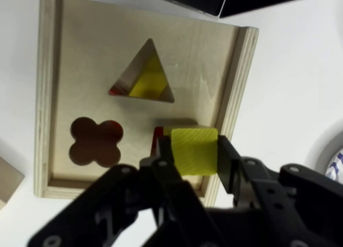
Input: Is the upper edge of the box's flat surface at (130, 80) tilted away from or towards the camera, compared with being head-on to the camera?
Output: towards
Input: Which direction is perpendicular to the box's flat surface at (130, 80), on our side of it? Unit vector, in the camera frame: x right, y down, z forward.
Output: (0.22, 0.31, -0.92)
